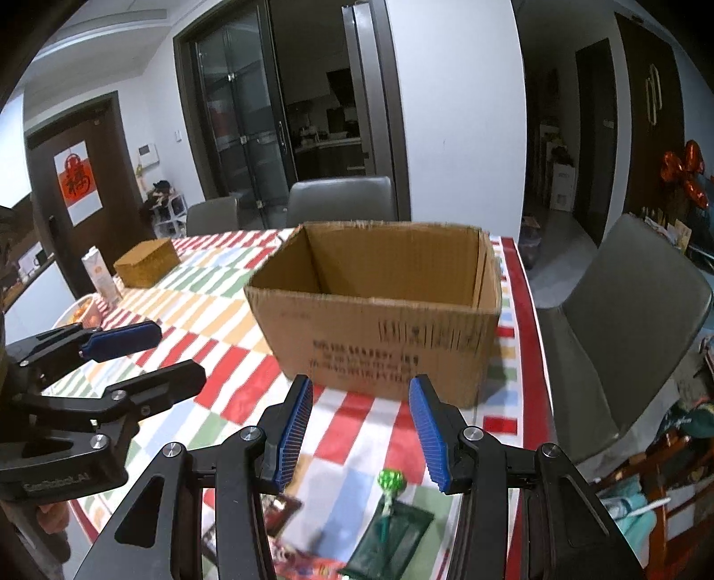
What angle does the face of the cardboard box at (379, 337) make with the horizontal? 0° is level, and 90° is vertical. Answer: 88 deg
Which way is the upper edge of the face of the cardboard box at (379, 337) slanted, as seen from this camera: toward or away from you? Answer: Toward me
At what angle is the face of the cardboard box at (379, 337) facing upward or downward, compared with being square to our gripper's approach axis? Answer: 29 deg downward
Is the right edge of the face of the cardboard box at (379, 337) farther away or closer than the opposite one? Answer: Closer
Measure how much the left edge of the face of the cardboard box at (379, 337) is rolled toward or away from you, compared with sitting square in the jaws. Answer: 17 deg away from me
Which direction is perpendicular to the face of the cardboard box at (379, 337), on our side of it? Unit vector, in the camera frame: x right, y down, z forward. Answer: (-0.31, 0.61, -0.73)
